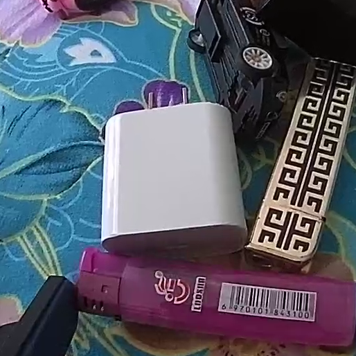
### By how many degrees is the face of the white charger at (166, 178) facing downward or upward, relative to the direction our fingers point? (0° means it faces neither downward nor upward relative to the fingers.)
42 degrees up.

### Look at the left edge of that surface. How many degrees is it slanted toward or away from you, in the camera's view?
12 degrees away.

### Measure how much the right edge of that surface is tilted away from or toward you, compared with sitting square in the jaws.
6 degrees toward.

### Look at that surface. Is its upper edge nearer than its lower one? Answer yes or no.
No.

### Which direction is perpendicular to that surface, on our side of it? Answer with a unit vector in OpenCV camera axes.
[-0.16, -0.44, -0.88]

